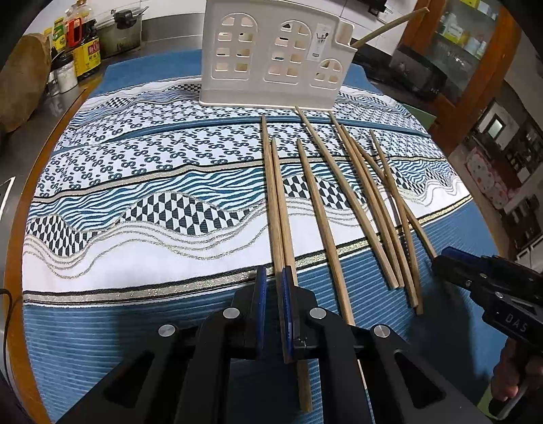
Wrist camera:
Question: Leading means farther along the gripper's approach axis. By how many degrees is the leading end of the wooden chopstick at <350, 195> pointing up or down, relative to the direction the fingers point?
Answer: 48 degrees up

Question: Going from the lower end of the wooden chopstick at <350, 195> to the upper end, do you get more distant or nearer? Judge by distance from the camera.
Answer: More distant

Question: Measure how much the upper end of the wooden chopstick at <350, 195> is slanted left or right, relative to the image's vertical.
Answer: 28 degrees left

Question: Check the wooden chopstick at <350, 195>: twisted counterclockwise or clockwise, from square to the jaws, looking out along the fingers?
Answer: Counterclockwise

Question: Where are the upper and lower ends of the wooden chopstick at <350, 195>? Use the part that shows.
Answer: <295, 107> and <393, 289>

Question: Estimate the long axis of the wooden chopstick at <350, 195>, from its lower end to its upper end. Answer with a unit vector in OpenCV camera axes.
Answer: [-0.29, -0.84, 0.45]

